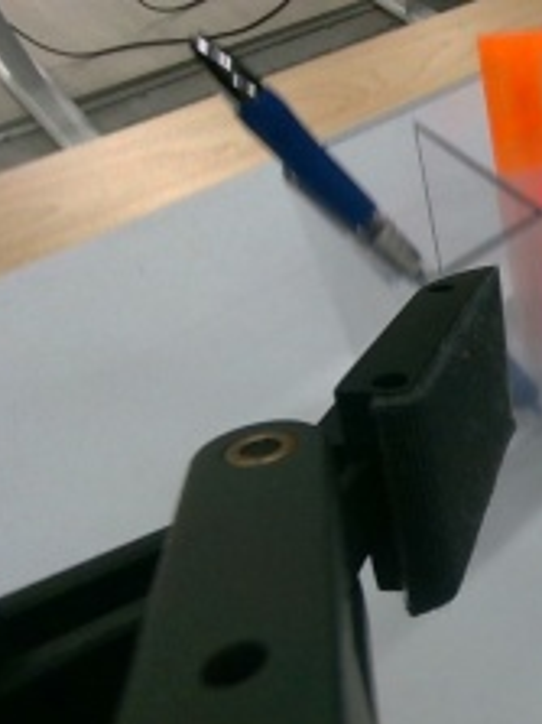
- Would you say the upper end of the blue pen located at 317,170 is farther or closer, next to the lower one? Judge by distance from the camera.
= Closer
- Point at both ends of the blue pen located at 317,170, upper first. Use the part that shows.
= 194,38 and 419,278
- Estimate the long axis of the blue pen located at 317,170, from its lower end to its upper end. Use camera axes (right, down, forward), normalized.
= [-0.70, -0.60, -0.39]
